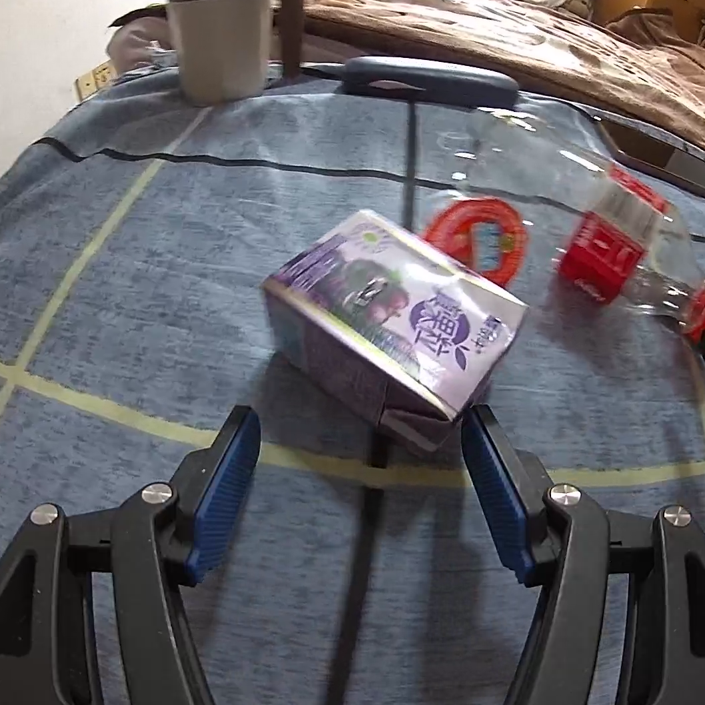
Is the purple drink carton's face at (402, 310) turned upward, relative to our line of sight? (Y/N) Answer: Y
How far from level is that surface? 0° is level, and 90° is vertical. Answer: 2 degrees.
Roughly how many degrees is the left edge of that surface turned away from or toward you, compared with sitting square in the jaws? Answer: 2 degrees toward.
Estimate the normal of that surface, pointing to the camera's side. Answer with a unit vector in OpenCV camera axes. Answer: x=0.04, y=-0.50, z=-0.87
